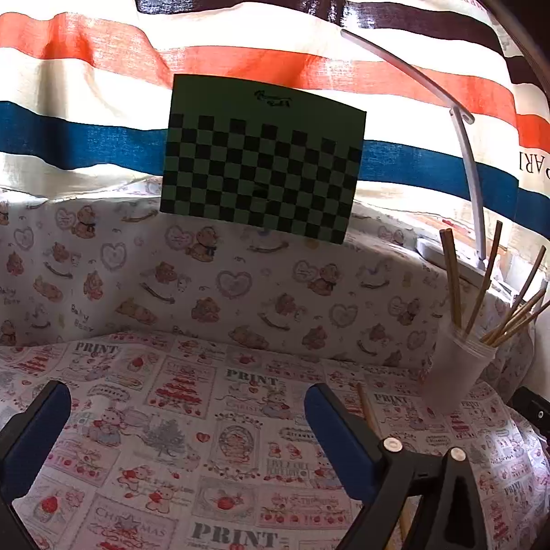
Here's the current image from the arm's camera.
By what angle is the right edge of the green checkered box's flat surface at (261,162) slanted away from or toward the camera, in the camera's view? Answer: 6 degrees away from the camera
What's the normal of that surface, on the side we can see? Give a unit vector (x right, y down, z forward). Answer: x=0.12, y=0.39, z=-0.91
